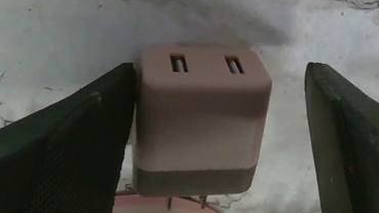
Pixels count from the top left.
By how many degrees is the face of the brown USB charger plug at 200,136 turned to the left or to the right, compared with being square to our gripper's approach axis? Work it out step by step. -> Normal (right, down, forward): (0.03, 0.56, -0.83)
Fingers: (0.06, -0.88, 0.47)
Result: 8 degrees right
